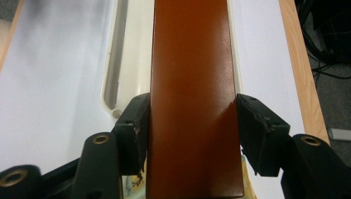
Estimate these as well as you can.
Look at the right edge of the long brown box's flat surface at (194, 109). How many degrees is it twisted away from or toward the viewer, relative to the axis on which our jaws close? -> 1 deg away
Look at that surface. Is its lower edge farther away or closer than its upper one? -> Closer
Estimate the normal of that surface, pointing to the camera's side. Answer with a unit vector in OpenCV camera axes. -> [0.03, -0.25, -0.97]
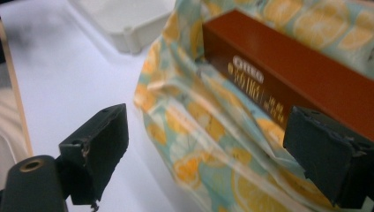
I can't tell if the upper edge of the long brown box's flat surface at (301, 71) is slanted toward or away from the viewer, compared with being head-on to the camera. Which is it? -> Away
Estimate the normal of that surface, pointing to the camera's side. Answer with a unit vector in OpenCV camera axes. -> [-0.13, -0.62, -0.78]
